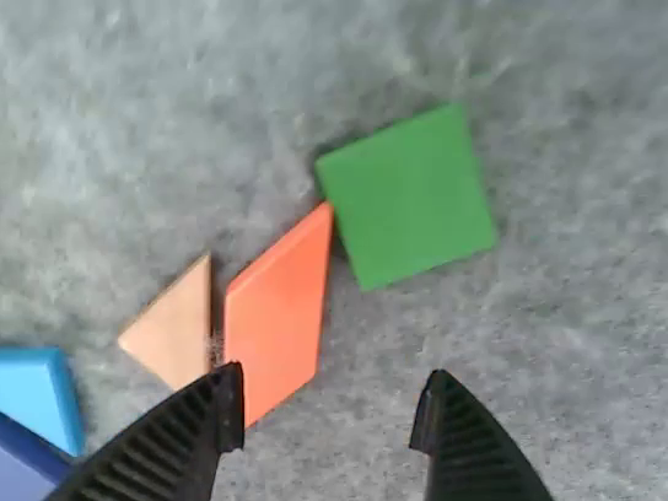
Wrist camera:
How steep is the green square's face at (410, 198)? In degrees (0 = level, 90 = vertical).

1 degree

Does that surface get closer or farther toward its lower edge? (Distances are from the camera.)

farther

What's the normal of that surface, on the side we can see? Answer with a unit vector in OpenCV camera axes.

x=0.06, y=0.30, z=-0.95

